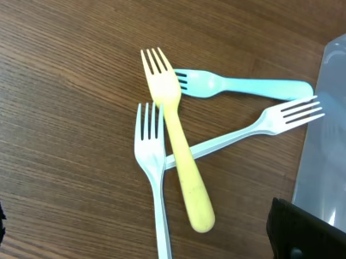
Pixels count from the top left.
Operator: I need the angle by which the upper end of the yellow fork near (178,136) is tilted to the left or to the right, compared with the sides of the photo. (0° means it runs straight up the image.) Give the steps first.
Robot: Ends: upper (154,46); lower (203,232)
Result: 15 deg left
